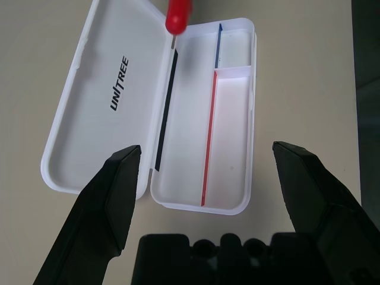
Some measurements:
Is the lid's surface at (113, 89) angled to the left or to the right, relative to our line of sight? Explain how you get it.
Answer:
Normal (right, down, forward): x=0.82, y=-0.08, z=-0.56
Result: To the right
